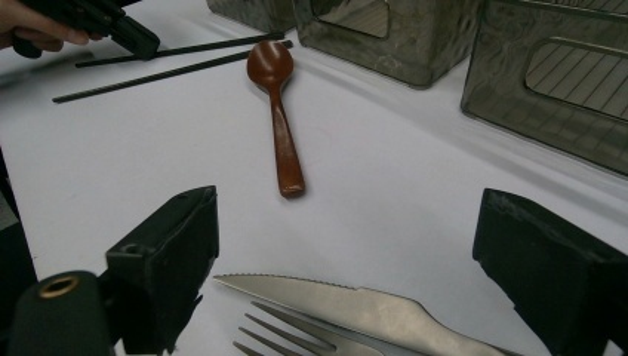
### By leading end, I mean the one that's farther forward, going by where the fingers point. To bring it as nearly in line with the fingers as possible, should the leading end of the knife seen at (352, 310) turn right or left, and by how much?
Turn it right by 69°.

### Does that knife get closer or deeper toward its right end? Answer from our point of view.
Closer.

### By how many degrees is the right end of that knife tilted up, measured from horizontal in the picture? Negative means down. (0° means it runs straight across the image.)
-15

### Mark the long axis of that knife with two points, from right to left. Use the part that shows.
(514, 354) and (216, 272)

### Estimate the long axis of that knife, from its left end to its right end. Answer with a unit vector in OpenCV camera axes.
(0.94, 0.14, -0.32)

